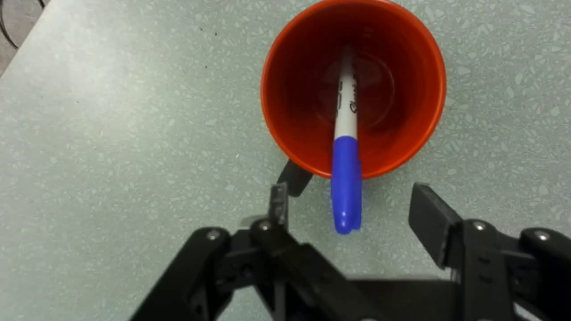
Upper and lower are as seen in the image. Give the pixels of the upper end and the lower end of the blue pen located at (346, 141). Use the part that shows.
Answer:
(347, 46) and (345, 233)
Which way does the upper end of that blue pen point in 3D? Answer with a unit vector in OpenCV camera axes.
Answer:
[0.12, -0.80, 0.59]
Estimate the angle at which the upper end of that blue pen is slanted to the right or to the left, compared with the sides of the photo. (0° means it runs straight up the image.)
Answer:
1 degree to the right
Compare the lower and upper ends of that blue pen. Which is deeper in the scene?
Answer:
the upper end
